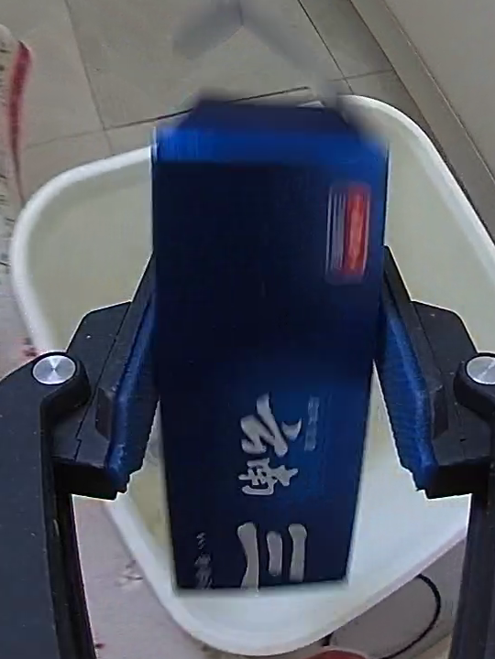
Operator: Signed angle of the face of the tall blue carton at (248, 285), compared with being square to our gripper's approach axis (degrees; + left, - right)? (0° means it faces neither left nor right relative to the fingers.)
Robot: -5
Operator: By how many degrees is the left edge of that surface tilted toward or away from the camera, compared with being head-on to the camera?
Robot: toward by 3 degrees
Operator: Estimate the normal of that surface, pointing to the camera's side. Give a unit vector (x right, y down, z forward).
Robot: x=0.05, y=0.21, z=-0.98
